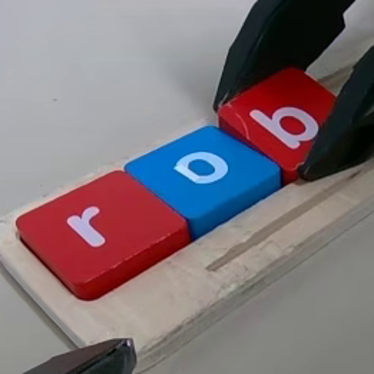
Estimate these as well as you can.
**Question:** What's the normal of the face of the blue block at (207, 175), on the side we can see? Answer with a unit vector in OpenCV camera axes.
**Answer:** (-0.08, -0.79, -0.61)

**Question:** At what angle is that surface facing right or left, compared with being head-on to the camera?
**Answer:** left by 5 degrees

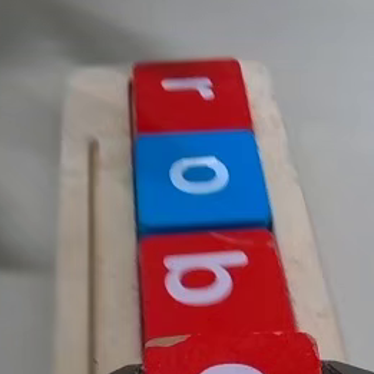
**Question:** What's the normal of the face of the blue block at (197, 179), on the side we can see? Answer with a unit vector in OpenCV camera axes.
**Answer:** (0.02, -0.70, -0.72)

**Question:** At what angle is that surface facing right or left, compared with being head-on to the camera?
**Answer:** right by 2 degrees

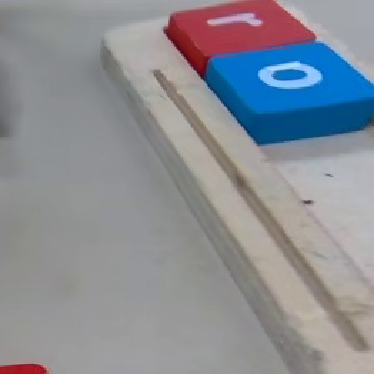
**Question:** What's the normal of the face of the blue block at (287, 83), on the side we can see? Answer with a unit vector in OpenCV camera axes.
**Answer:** (0.18, -0.79, -0.59)

